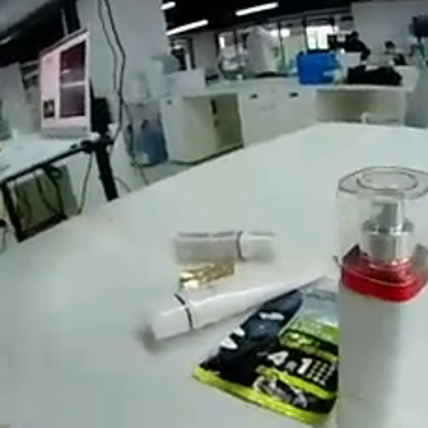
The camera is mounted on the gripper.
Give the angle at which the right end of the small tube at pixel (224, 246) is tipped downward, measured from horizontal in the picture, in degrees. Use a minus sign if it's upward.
-2

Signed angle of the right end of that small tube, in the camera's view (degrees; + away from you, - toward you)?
-17

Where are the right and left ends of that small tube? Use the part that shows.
(274, 245) and (174, 248)

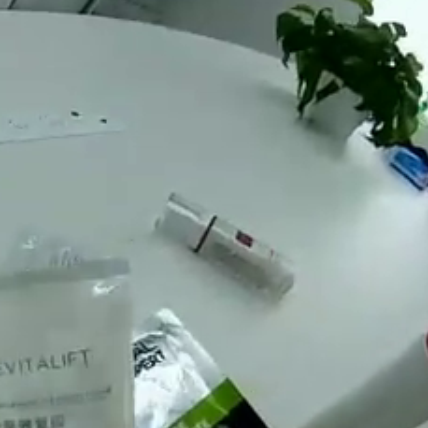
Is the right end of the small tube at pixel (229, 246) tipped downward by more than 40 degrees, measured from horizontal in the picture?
No

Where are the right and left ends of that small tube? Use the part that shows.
(293, 284) and (163, 211)

